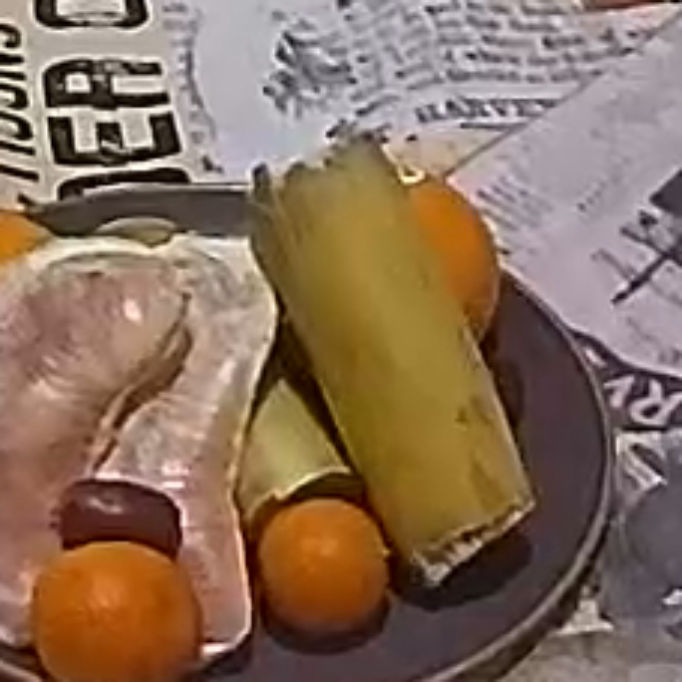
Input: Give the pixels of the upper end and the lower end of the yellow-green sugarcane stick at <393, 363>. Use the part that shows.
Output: <312, 154> and <478, 568>
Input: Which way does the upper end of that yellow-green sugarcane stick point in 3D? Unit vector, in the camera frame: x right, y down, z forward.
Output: (-0.34, -0.94, 0.02)
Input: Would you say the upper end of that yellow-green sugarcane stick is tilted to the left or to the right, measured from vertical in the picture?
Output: left
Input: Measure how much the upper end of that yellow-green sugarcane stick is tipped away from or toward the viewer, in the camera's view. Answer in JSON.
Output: {"direction": "none", "degrees": 0}
